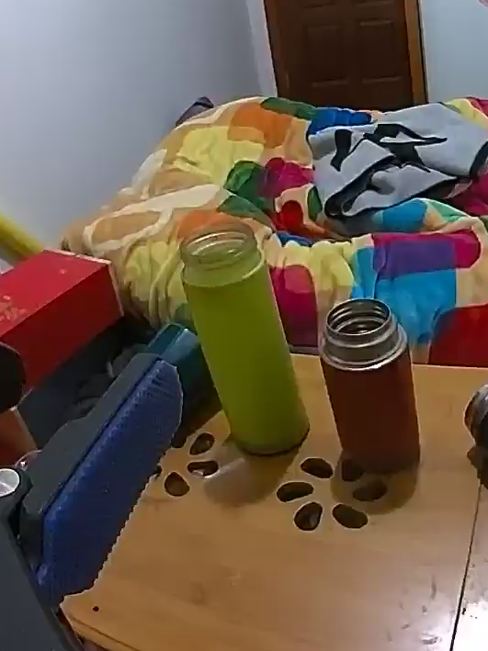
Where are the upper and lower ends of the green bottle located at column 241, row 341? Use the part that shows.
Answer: column 214, row 227 and column 273, row 454
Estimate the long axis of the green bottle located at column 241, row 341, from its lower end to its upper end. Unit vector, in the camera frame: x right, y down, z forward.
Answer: (-0.20, -0.84, -0.51)
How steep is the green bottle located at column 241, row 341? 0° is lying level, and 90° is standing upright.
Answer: 87°
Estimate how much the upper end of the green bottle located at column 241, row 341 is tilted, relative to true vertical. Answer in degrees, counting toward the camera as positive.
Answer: -3
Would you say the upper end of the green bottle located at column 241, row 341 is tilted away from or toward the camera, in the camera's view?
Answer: Toward the camera
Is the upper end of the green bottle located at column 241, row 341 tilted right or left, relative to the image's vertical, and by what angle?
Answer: 15° left
